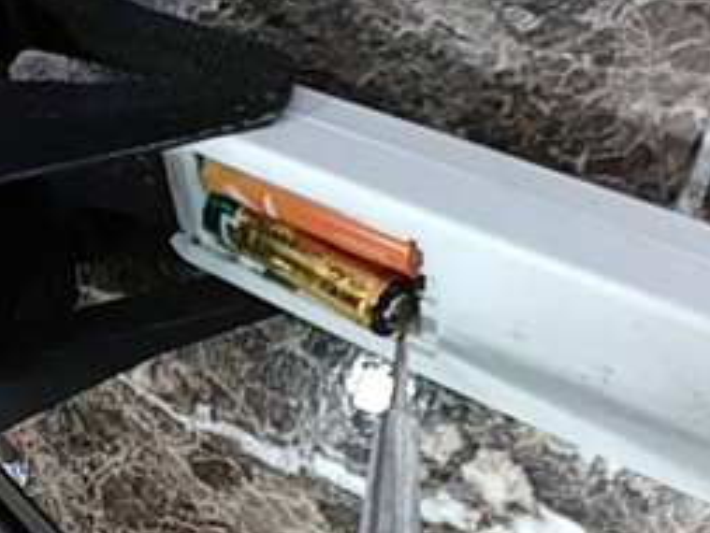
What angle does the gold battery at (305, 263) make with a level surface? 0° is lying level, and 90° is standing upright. 1°
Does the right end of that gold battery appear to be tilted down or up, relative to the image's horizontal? down
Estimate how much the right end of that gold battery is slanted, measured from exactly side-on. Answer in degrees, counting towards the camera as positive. 34
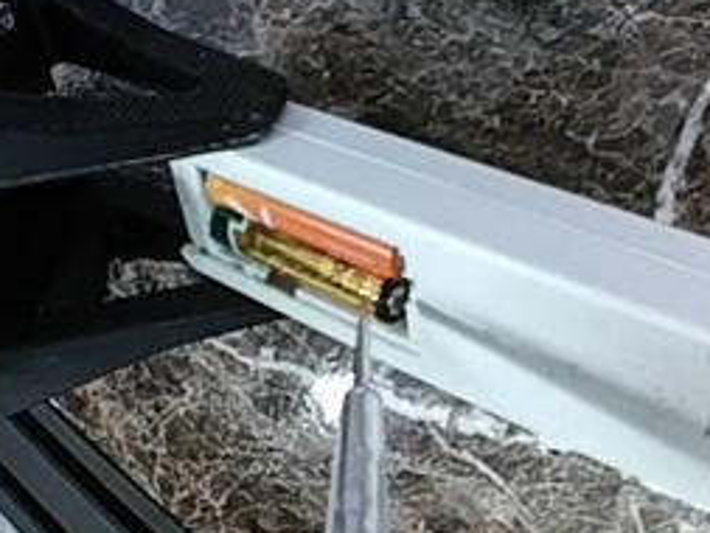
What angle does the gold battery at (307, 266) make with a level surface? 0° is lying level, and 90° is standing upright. 5°
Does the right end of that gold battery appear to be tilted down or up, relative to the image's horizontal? down
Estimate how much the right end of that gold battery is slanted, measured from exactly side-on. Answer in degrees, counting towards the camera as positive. 38
